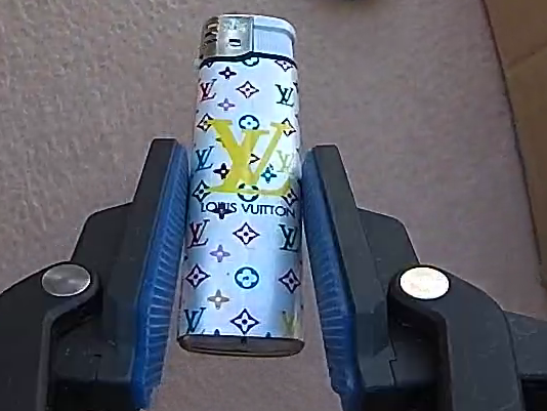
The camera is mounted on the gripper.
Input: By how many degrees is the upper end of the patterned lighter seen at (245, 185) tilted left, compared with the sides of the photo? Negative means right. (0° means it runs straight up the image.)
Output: -3
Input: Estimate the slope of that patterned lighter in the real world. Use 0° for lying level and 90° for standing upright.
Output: 7 degrees
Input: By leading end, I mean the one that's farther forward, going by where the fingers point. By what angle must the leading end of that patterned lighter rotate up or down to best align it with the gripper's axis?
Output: turn it down by 38 degrees
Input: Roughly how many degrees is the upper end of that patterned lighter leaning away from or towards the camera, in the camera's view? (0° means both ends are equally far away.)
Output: away by 20 degrees
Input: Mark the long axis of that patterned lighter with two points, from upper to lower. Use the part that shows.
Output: (254, 14) and (234, 355)
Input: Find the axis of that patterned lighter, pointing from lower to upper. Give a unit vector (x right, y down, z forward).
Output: x=0.03, y=-0.95, z=0.30
